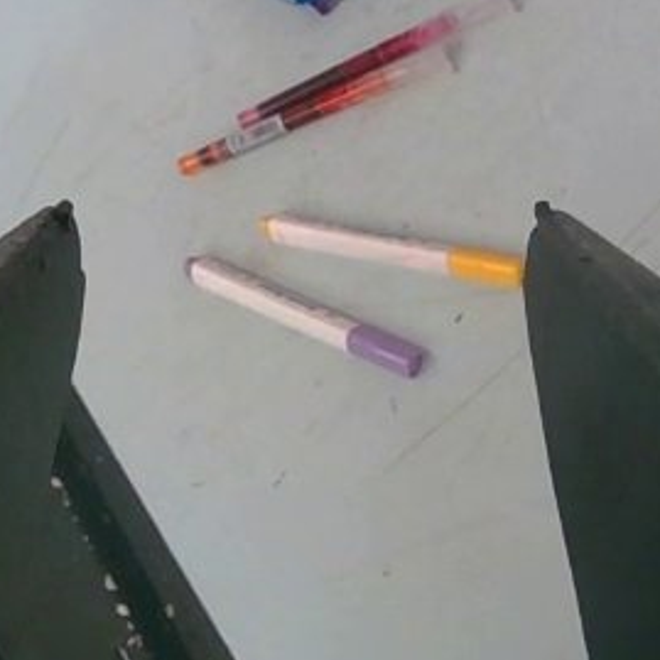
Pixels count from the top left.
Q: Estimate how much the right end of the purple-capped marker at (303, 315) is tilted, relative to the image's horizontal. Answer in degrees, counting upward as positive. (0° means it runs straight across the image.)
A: -23
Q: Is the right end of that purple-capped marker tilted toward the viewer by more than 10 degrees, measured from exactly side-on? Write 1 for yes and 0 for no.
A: 1
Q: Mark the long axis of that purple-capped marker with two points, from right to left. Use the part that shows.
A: (422, 367) and (187, 265)
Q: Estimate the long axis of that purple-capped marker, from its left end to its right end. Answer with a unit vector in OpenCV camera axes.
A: (0.82, 0.35, -0.46)
